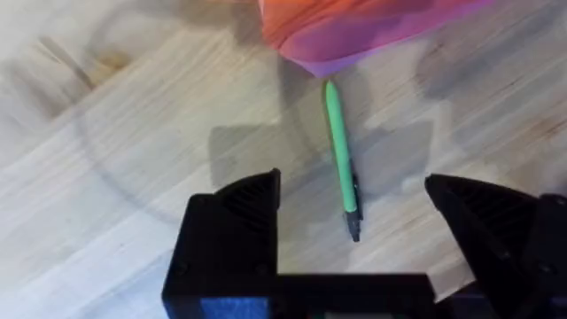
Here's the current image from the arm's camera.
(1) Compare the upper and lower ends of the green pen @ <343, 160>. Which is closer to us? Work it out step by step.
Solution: Ends: upper <328, 80>; lower <358, 241>
Axis, lower to upper (right, down, forward): x=-0.23, y=-0.93, z=-0.29
Result: The upper end.
